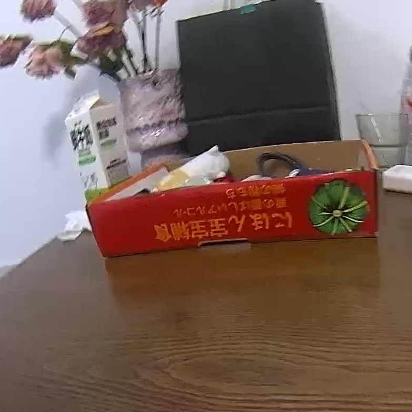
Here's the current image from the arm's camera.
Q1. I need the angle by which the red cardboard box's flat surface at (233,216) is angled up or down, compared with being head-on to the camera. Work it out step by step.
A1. Normal (right, down, forward): (-0.31, 0.36, -0.88)
Result: 23 deg down

